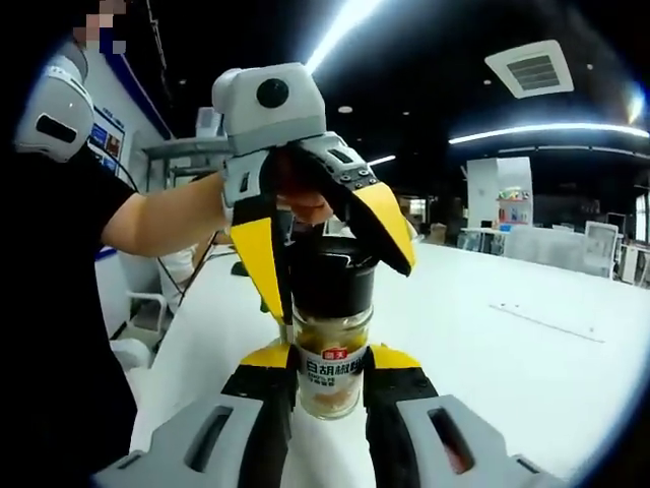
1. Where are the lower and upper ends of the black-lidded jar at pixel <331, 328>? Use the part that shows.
<329, 418> and <333, 236>
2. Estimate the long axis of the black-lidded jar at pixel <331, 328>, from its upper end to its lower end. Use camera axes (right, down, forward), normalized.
(-0.01, 0.98, 0.18)
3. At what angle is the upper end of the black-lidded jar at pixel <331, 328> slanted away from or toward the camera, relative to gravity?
toward by 2°
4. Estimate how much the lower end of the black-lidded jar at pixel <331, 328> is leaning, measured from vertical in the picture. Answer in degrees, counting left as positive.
1
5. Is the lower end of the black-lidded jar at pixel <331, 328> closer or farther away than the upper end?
farther away
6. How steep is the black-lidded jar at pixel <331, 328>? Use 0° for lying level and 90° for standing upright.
87°
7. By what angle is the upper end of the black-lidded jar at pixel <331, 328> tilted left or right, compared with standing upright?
right by 2°
